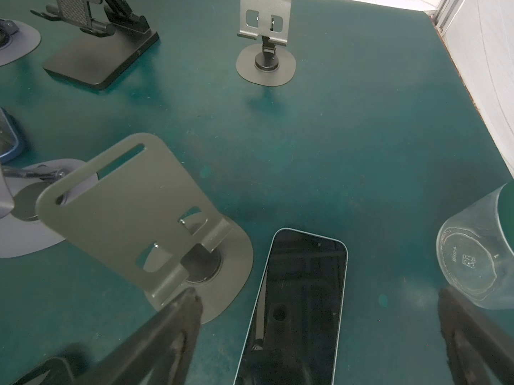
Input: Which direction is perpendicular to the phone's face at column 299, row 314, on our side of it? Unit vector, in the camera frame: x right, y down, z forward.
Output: x=-0.05, y=-0.44, z=-0.90
